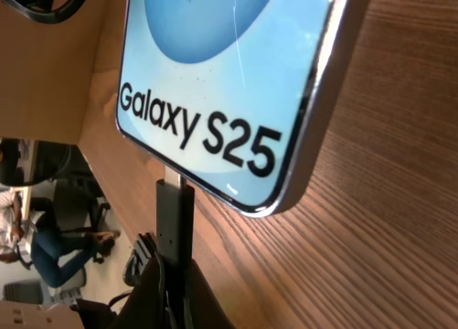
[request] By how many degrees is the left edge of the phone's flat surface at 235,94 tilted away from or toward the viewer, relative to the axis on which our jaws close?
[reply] 52 deg away.
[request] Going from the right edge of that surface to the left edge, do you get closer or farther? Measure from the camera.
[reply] Farther.
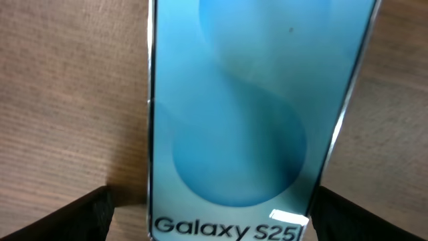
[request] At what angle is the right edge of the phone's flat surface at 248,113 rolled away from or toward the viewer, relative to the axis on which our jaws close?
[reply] 3 deg away.
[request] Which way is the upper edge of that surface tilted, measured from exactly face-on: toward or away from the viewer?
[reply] Toward.
